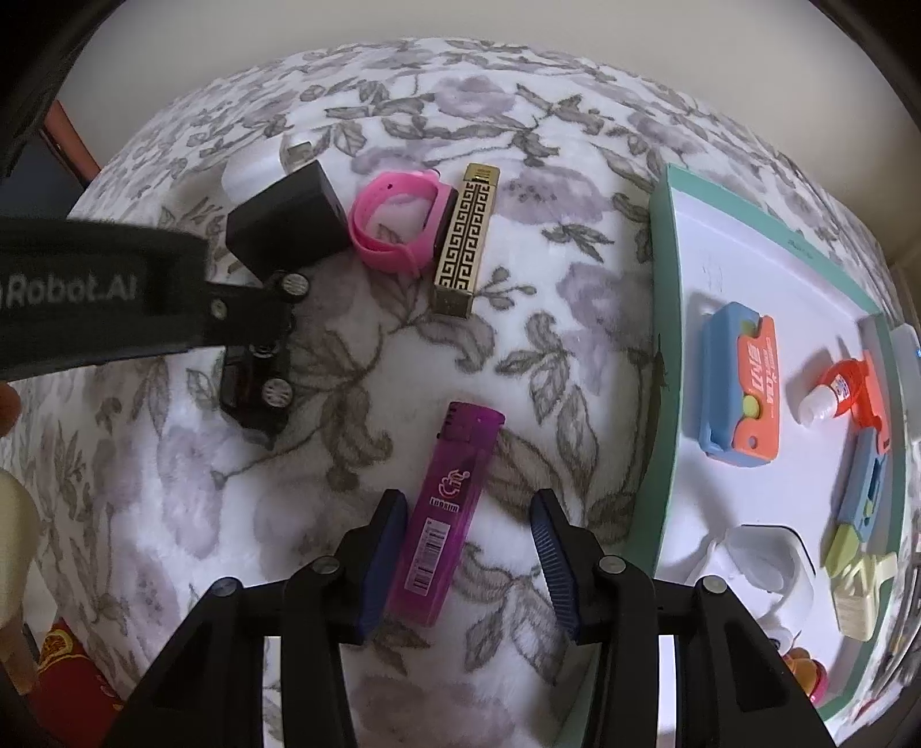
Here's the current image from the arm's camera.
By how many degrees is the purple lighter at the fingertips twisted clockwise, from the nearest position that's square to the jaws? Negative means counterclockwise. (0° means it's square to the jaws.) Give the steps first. Ends: upper (479, 405); lower (408, 620)
Axis, lower to upper (right, down, forward): [0.30, -0.87, 0.40]
Fingers: [0.02, -0.17, 0.99]
Result: 21
